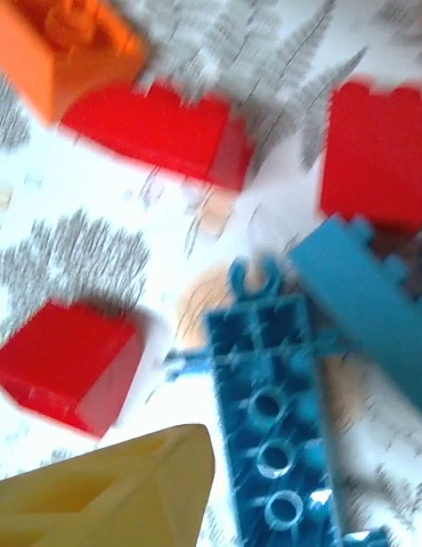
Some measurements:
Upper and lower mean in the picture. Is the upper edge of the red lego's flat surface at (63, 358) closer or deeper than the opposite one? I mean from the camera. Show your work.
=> Normal (right, down, forward): x=-0.01, y=-0.57, z=-0.82
Result: Deeper
